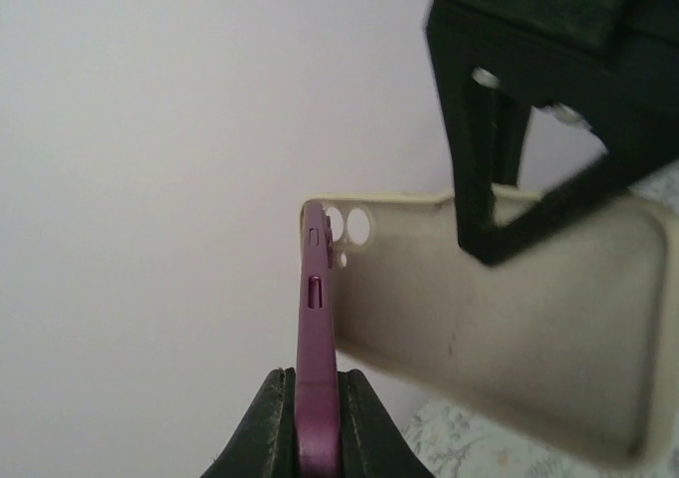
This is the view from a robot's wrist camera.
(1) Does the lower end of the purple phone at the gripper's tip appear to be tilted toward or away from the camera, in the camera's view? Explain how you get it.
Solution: Ends: lower 315,477; upper 318,202
Axis, upper to lower (right, down, forward): [0.04, 0.36, -0.93]
Result: Toward the camera
